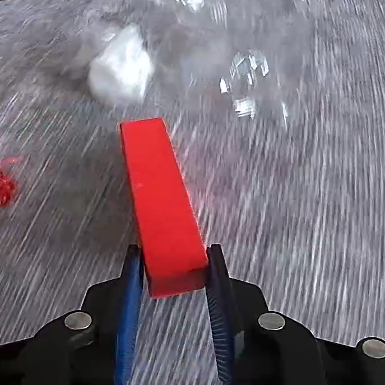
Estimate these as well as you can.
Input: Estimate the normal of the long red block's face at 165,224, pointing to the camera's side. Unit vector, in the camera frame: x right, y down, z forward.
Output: [0.03, -0.66, -0.75]
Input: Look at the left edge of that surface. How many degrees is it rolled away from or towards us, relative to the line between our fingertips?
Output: 1° away.
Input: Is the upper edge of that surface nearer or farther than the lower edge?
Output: Farther.
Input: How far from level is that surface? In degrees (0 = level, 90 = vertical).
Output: 13°.
